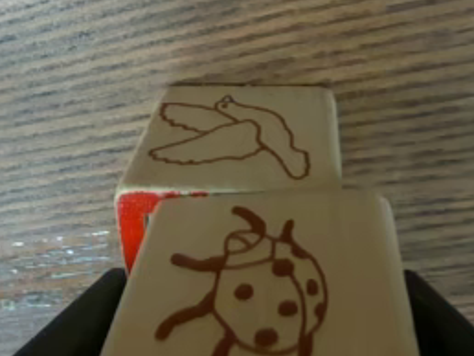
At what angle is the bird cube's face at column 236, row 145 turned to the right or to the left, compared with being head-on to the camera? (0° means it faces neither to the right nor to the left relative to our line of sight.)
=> Left by 2 degrees
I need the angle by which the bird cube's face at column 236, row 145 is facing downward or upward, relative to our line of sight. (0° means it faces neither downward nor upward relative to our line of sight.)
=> Up by 52 degrees
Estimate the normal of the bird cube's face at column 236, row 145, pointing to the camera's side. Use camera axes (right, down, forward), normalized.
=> x=-0.03, y=-0.76, z=-0.65
